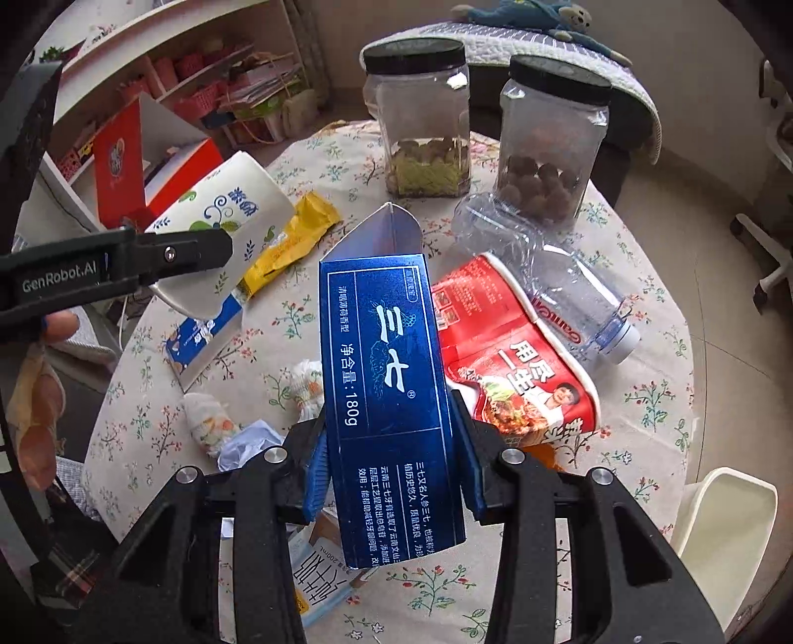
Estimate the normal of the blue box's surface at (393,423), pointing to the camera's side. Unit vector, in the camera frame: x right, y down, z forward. x=0.07, y=-0.34, z=-0.94
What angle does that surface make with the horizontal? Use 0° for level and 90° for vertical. 15°
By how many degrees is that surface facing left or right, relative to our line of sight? right by 3°
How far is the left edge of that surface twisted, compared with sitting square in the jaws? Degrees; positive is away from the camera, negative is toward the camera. -4
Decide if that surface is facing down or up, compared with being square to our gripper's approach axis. up
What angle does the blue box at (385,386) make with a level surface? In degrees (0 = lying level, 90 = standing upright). 10°
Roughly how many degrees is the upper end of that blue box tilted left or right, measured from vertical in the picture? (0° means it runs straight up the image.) left by 9°
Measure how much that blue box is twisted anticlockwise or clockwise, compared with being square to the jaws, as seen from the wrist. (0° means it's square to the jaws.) anticlockwise by 11°
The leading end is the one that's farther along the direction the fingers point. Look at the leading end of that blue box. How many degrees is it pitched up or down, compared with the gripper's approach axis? up by 56°
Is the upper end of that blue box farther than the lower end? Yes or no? yes
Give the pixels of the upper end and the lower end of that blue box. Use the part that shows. (360,207) and (416,562)
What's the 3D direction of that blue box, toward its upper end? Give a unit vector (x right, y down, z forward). x=-0.16, y=-0.93, z=0.32
